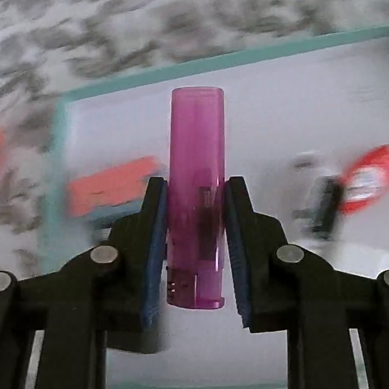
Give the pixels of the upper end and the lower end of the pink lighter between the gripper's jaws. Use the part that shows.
(196, 87) and (192, 308)

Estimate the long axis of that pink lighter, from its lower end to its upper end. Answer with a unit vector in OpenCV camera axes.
(0.02, -1.00, -0.01)

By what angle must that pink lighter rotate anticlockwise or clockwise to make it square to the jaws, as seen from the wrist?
turn it 1° anticlockwise

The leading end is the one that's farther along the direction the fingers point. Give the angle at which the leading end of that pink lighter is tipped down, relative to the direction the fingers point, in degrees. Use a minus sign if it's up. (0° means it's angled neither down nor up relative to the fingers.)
-59

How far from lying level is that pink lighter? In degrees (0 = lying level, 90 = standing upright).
15°

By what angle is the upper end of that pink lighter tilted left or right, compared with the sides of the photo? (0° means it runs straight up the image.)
1° right

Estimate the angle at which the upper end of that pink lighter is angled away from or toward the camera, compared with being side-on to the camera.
1° toward the camera

